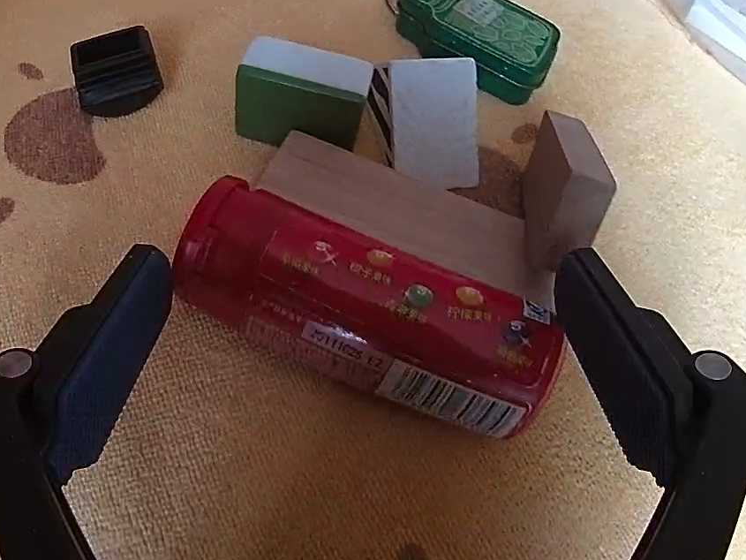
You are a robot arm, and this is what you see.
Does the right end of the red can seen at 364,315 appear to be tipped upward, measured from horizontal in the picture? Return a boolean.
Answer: false
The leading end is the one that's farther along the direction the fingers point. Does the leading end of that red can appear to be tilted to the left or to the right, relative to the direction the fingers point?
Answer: to the left
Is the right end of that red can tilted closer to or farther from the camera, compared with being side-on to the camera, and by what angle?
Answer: farther from the camera by 1 deg
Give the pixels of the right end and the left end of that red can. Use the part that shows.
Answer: 549,391 and 186,222
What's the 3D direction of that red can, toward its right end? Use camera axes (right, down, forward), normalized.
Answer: [0.90, 0.43, 0.00]
